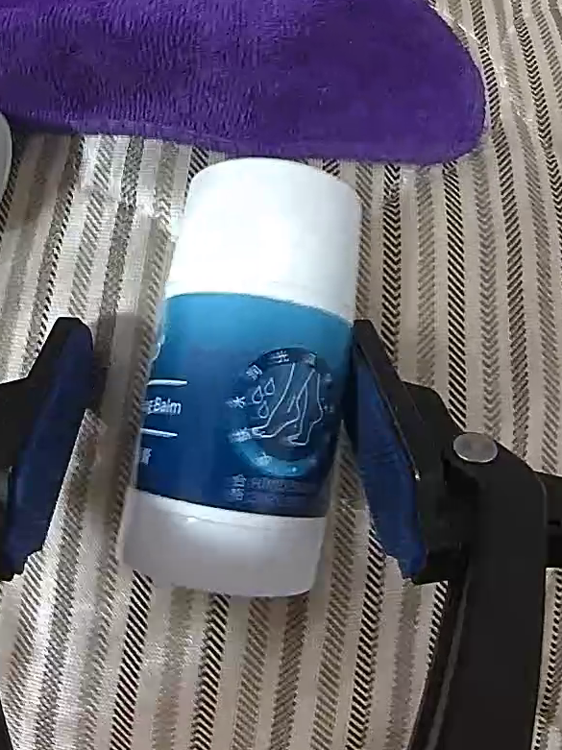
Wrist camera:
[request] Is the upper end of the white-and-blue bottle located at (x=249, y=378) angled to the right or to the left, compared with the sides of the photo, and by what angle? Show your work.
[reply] Ends: upper (x=281, y=160); lower (x=212, y=592)
Result: 9 deg right
